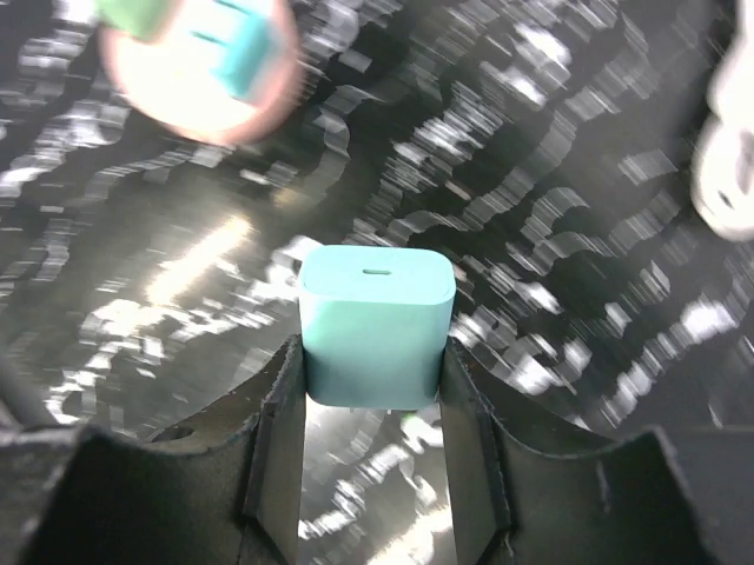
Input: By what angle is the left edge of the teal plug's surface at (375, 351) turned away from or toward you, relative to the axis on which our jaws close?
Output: 2 degrees away
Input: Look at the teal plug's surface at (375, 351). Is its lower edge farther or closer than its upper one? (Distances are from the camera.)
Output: Farther
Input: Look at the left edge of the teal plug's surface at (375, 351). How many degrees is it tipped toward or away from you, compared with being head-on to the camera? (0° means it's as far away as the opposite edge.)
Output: 3 degrees away
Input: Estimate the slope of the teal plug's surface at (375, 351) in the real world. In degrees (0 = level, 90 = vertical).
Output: 34 degrees
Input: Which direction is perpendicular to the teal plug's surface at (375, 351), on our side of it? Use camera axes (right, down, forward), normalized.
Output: x=-0.04, y=0.56, z=-0.83
